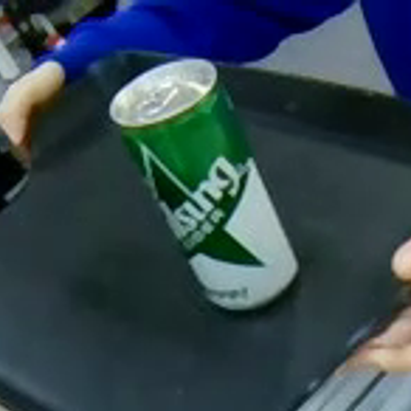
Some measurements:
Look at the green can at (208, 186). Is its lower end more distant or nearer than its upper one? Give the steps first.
Ends: lower (255, 309); upper (161, 65)
Axis, upper to lower (right, down, forward): (0.31, 0.80, 0.51)
Result: more distant
